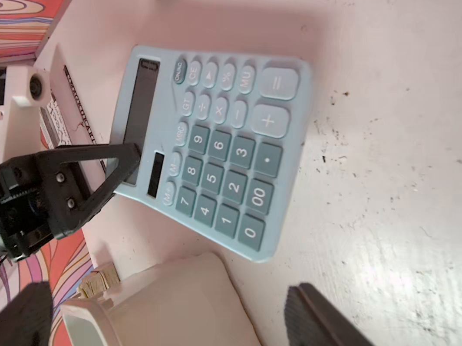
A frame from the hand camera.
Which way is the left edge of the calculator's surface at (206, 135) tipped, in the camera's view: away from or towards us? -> Away
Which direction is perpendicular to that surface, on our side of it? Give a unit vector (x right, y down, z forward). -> x=-0.43, y=0.05, z=-0.90
